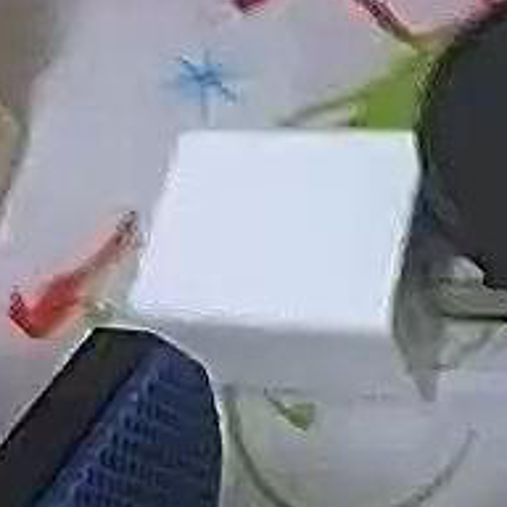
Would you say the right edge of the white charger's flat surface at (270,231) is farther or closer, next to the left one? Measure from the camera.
Closer

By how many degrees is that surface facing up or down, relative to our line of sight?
36 degrees up

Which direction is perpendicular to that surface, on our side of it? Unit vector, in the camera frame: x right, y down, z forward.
(-0.33, -0.55, -0.77)

